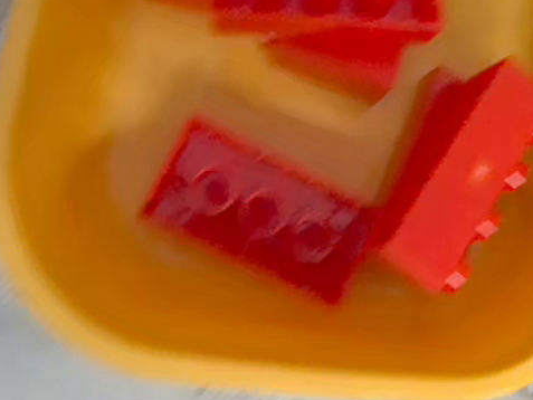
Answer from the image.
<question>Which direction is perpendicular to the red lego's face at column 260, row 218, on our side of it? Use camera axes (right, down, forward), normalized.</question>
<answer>x=0.01, y=-0.04, z=-1.00</answer>
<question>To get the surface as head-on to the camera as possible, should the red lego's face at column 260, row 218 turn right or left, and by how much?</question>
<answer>0°.</answer>
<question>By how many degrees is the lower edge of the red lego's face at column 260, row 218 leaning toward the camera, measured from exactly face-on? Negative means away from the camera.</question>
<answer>1</answer>
